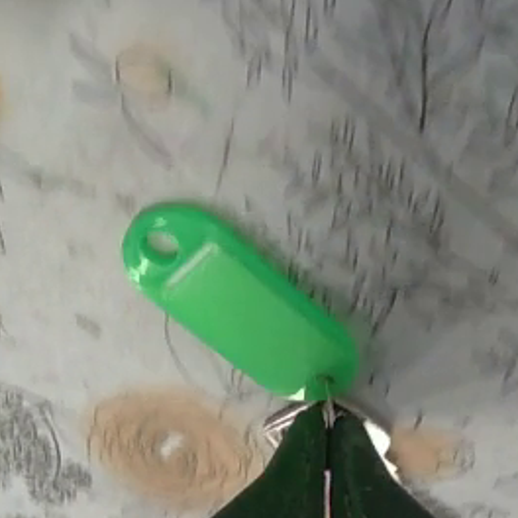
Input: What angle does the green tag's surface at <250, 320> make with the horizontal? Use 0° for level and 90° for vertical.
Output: 2 deg
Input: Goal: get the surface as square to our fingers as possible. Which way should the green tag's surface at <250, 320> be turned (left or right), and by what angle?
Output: turn it right by 8 deg
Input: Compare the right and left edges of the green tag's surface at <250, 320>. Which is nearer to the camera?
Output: right
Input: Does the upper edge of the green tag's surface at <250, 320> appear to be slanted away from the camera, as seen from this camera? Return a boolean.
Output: false
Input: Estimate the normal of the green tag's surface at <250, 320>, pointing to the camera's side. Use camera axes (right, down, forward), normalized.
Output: (-0.21, 0.57, -0.80)
